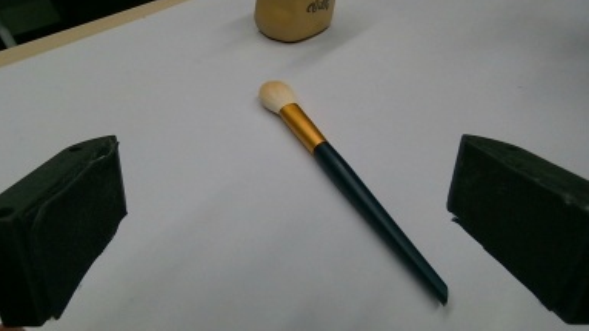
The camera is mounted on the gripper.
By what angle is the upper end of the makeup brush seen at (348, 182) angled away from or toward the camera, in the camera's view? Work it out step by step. Ends: upper (264, 83); lower (449, 300)
Axis, lower to upper (right, down, forward): (-0.47, -0.65, 0.59)
Result: 34 deg away
